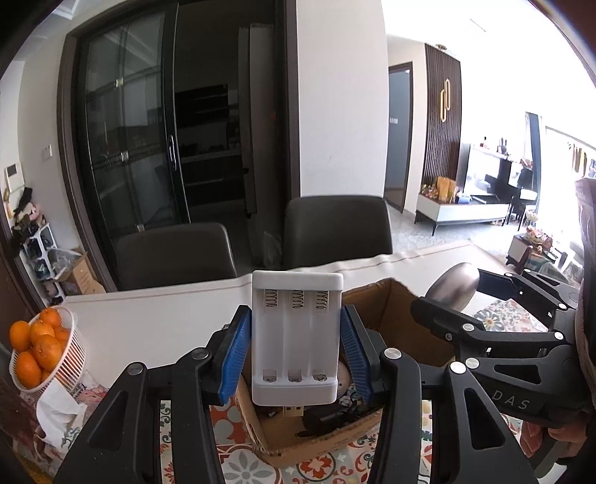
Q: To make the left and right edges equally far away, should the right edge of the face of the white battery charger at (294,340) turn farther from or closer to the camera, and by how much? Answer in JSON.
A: {"turn": "closer", "degrees": 3}
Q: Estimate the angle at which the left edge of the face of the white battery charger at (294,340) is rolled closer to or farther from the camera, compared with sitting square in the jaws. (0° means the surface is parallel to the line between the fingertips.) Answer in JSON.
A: {"direction": "closer", "degrees": 2}
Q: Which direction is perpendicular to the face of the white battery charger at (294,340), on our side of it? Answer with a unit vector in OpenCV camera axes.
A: x=0.06, y=-0.38, z=-0.92
